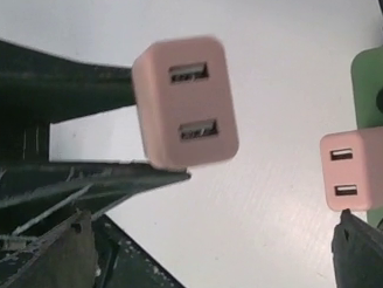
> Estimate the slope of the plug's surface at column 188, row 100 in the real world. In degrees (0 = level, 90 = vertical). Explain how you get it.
Normal (right, down, forward): (0.18, 0.03, -0.98)
Up: (-0.68, 0.05, -0.73)
Result: 54 degrees
